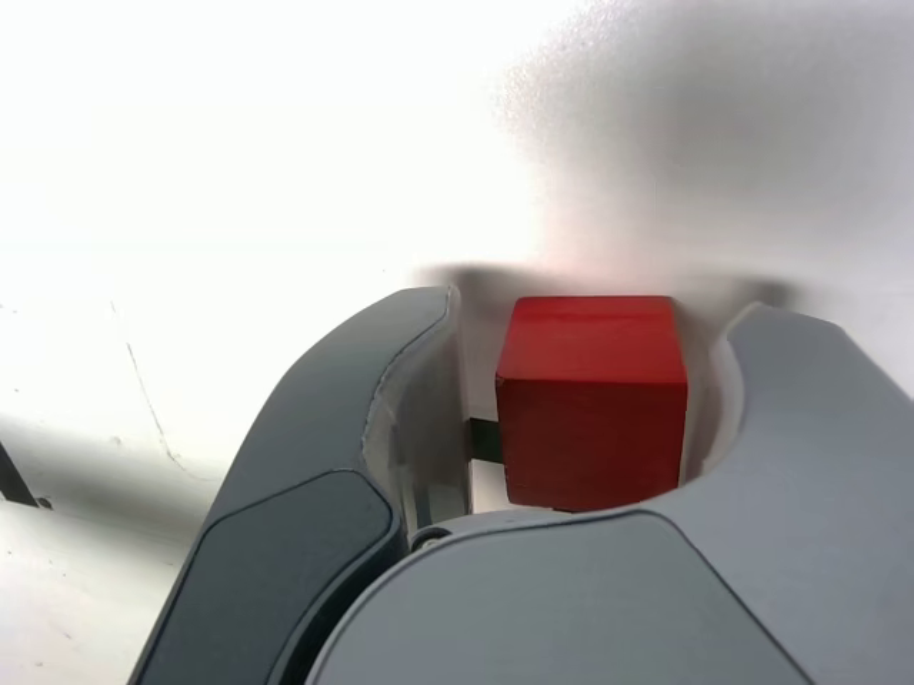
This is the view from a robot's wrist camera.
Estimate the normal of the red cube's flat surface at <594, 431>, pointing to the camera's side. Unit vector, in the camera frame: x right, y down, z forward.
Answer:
x=-0.24, y=0.46, z=-0.85
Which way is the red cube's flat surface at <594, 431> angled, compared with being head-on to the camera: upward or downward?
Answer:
downward
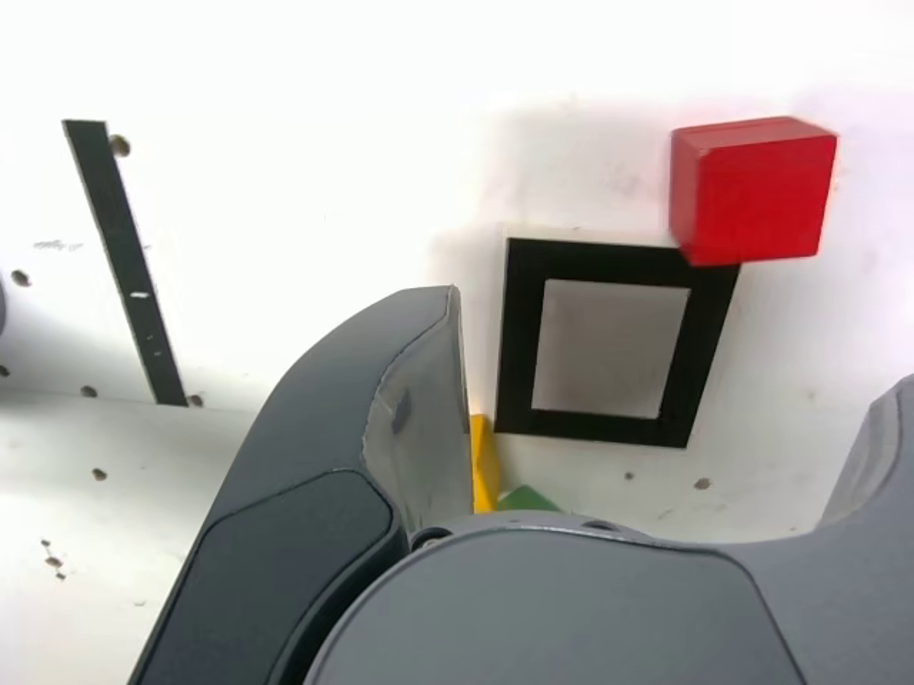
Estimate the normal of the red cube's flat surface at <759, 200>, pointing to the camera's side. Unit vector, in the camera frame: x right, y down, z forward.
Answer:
x=-0.14, y=0.46, z=-0.88
